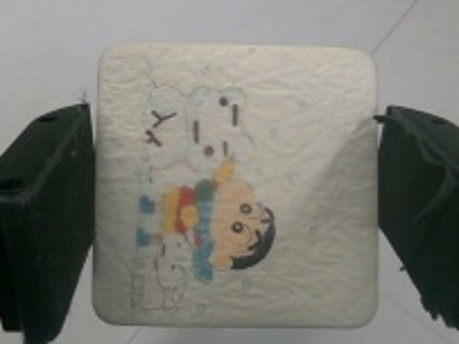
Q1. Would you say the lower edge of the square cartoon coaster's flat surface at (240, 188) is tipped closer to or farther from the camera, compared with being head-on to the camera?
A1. closer

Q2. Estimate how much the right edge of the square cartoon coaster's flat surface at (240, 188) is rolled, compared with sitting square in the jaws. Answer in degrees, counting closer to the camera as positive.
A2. -3

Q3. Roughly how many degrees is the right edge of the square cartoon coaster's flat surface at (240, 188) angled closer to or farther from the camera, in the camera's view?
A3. farther by 7°

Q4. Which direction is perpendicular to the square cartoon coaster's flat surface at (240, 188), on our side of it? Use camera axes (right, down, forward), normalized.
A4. [0.10, -0.20, -0.97]

